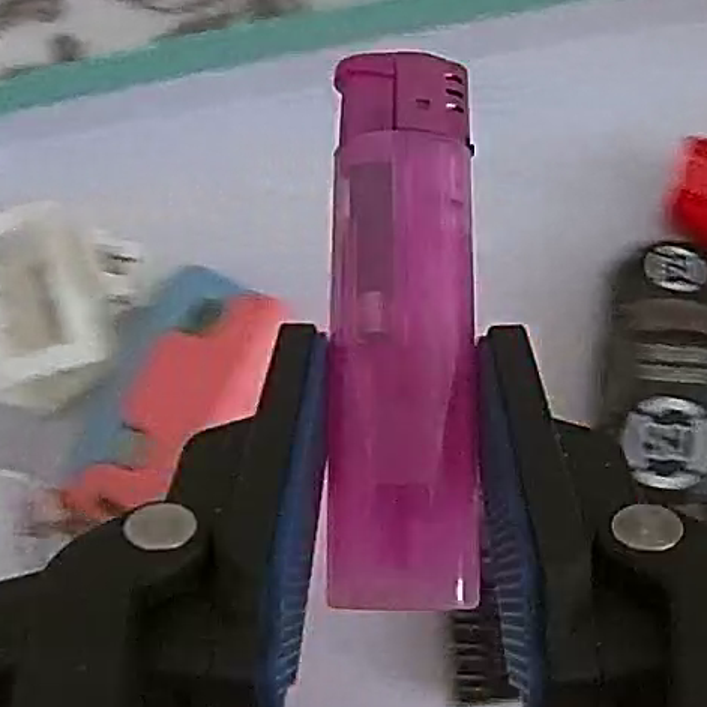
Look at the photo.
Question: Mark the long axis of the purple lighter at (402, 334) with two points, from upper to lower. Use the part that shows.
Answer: (401, 51) and (403, 615)

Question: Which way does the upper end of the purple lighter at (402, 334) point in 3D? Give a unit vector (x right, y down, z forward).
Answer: x=0.01, y=-1.00, z=0.10

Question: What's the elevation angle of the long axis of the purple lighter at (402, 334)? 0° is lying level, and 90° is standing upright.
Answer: 8°

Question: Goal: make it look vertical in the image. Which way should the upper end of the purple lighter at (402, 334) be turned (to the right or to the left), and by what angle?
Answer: 0°

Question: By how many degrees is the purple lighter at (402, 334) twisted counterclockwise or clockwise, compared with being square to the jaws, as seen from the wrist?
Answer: 0°

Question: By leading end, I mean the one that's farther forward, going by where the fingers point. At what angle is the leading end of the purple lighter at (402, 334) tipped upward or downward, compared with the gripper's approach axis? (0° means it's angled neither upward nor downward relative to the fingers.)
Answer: 54° up

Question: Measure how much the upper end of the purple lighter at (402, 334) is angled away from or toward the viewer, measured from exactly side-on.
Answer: 8° away

